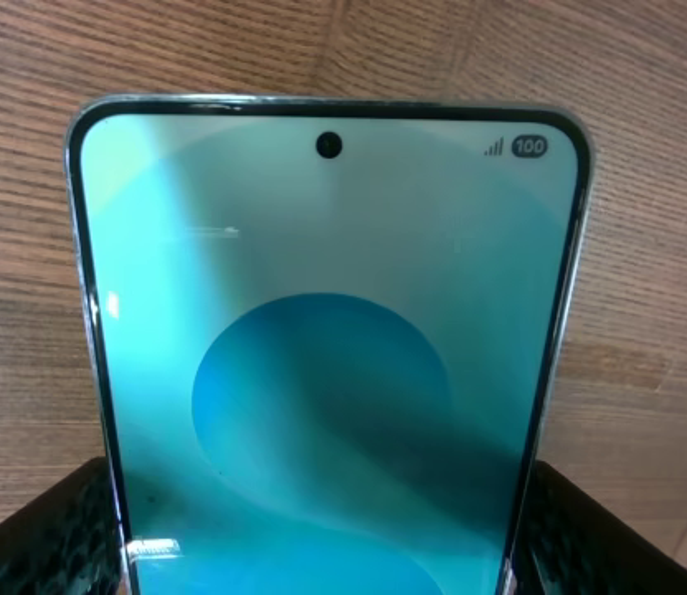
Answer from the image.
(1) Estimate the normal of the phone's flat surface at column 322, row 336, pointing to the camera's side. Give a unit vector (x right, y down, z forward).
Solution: [0.06, 0.33, -0.94]
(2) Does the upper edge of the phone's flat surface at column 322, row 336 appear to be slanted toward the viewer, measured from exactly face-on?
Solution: Yes
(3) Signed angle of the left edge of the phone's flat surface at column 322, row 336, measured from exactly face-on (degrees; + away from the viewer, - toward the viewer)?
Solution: -1
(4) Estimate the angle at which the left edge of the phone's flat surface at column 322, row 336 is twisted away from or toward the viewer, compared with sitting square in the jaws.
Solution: Toward by 1 deg
